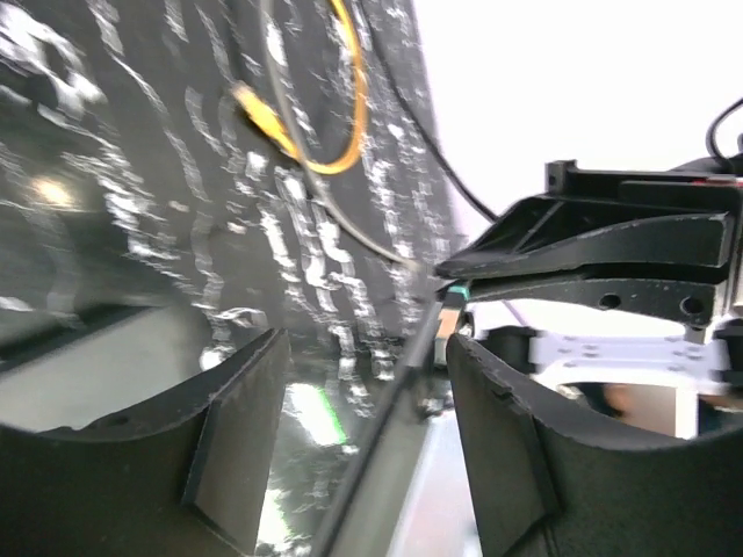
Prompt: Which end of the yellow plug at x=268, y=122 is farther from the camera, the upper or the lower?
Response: the lower end

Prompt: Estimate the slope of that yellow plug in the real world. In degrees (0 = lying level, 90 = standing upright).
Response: 2°

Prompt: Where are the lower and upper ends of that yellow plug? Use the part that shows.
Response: x=298, y=156 and x=235, y=85

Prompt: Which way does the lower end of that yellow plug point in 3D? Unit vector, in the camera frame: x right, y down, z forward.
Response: (0.38, 0.36, 0.85)

